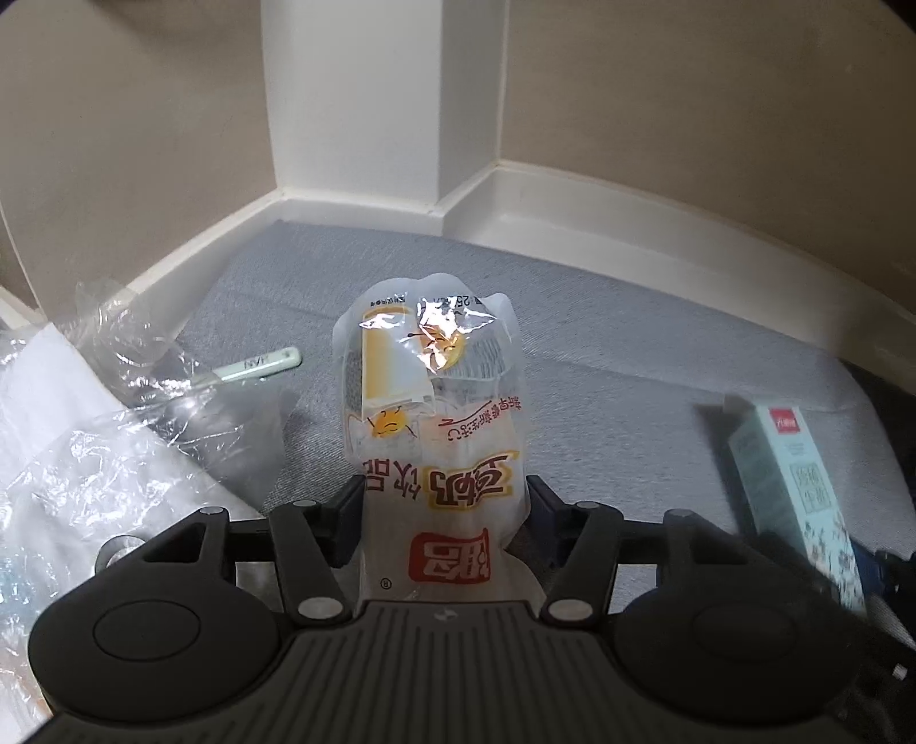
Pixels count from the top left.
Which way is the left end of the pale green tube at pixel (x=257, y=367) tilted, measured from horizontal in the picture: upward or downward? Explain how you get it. Ends: left (x=213, y=378); right (x=301, y=355)
Result: Down
